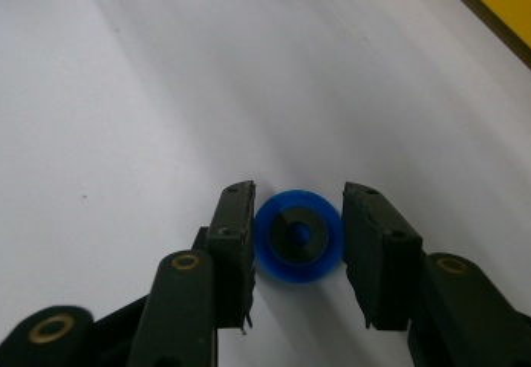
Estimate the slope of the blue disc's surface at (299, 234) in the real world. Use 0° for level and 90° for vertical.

10°.

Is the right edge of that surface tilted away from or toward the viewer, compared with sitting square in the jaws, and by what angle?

Toward the viewer by 2°.

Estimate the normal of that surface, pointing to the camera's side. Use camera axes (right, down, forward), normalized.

x=-0.03, y=-0.15, z=-0.99

